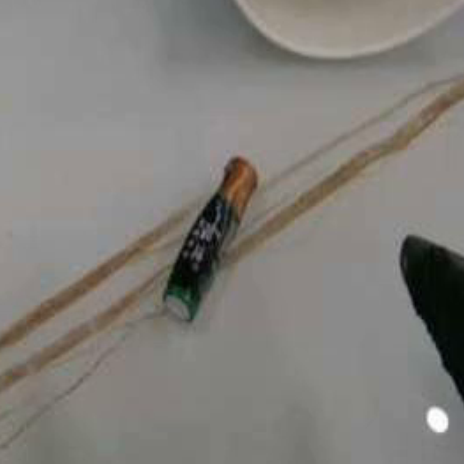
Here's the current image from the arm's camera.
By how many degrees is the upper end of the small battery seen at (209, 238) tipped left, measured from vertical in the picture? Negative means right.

-27

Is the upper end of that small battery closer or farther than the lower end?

Farther.

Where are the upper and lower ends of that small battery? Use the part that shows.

(248, 162) and (171, 312)

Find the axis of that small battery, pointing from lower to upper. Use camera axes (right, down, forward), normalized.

(0.45, -0.70, 0.55)

